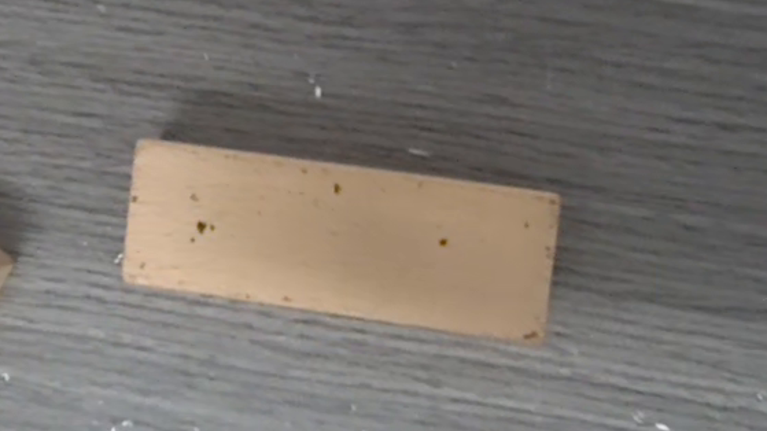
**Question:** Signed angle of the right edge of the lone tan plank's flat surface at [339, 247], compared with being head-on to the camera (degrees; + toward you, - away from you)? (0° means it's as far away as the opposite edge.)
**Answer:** 5

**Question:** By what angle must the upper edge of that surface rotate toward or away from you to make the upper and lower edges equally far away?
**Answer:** turn it 6 degrees away from me

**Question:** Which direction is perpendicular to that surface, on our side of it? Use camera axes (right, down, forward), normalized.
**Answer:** x=-0.04, y=0.07, z=-1.00

